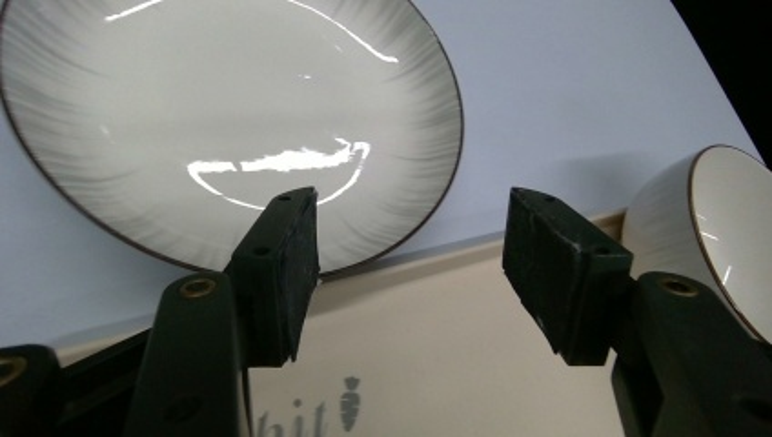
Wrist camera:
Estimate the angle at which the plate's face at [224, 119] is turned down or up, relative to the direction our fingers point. Up by 37°
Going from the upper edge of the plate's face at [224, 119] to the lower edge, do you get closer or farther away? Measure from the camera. Closer
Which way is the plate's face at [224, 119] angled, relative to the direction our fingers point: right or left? Right
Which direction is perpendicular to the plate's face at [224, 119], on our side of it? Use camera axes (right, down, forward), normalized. (0.41, -0.30, -0.86)
